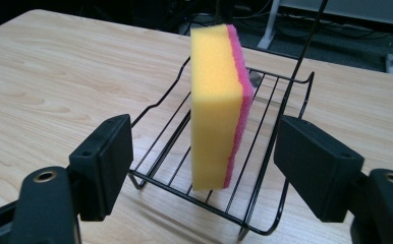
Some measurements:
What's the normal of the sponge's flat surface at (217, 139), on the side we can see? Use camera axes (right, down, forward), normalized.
(-0.07, 0.74, -0.67)
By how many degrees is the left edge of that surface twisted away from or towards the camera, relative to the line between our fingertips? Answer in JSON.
{"direction": "away", "degrees": 6}
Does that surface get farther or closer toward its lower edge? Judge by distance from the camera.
farther
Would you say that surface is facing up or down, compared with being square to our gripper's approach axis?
down
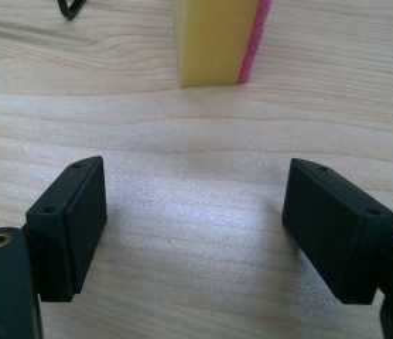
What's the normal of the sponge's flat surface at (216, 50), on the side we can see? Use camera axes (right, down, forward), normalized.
(0.08, 0.88, -0.47)
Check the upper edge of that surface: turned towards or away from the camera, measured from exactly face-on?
towards
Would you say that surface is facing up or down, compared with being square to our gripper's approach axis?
down
